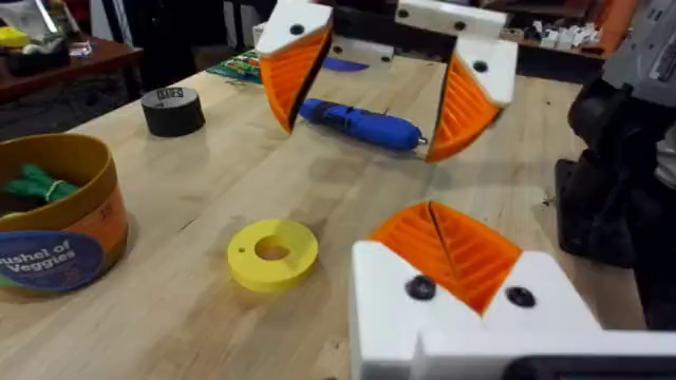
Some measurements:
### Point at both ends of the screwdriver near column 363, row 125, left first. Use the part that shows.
column 300, row 105 and column 426, row 144

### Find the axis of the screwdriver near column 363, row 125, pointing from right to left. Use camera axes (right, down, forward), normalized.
[-0.83, -0.34, 0.44]

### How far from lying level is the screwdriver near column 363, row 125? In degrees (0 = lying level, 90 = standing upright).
1 deg

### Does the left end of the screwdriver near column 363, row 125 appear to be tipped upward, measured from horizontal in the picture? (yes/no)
yes

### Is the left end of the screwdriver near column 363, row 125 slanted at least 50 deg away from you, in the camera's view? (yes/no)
no

